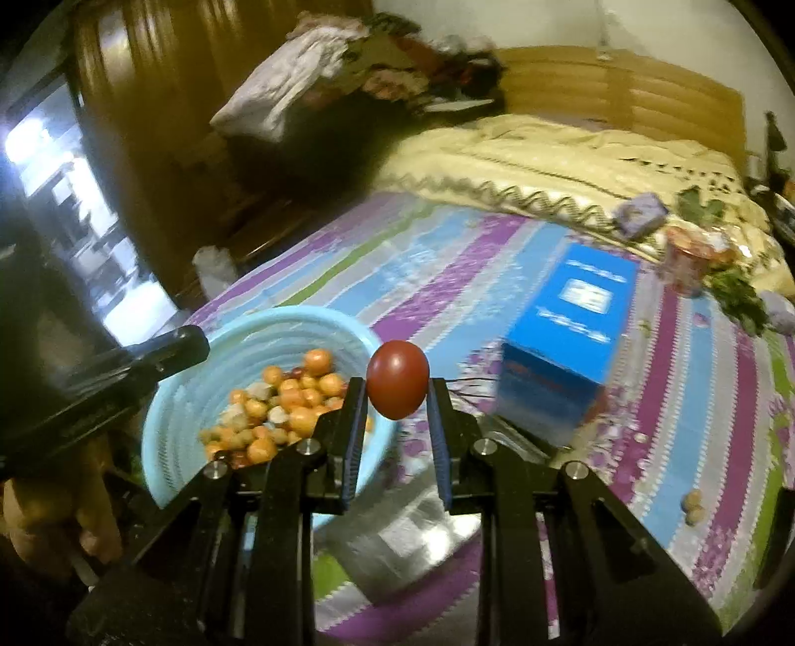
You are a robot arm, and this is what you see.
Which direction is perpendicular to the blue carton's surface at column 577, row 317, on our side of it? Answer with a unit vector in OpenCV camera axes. [-0.17, -0.72, -0.67]
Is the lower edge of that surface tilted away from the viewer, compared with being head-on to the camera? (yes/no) no
